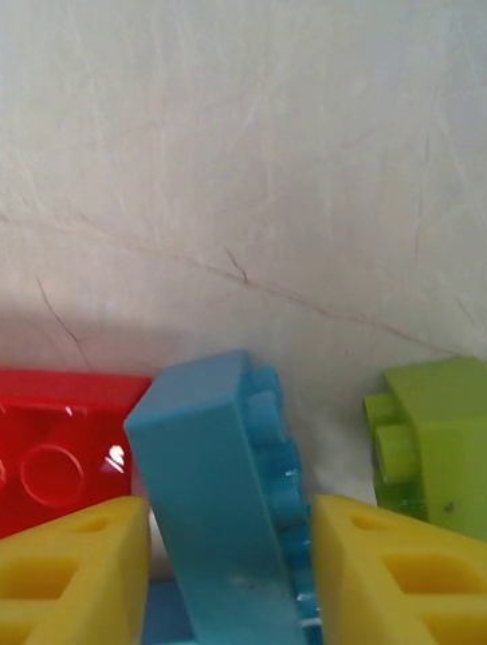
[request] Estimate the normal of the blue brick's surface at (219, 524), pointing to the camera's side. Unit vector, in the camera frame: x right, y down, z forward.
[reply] x=-0.04, y=0.20, z=-0.98
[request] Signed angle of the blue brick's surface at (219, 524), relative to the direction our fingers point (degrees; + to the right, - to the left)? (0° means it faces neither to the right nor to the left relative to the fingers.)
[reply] -4
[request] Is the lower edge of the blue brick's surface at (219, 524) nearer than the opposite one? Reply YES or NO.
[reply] NO
